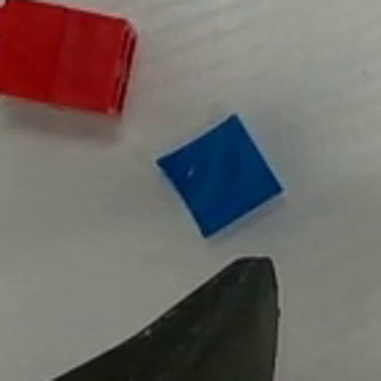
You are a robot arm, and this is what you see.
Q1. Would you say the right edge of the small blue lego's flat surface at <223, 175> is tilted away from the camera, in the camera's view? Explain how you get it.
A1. Normal (right, down, forward): (-0.19, 0.00, -0.98)
Result: No

